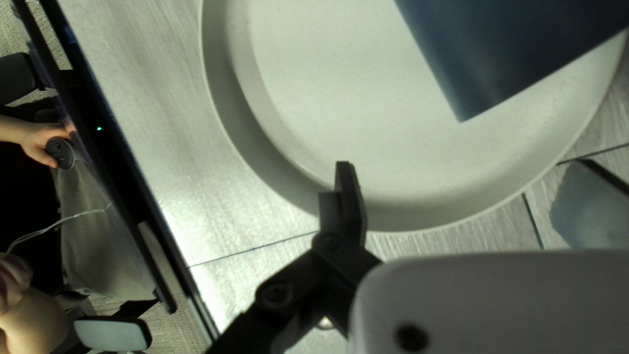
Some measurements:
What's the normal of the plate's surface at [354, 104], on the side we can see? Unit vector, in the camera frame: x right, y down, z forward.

(-0.34, 0.26, -0.90)

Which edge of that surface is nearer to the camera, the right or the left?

The right edge.

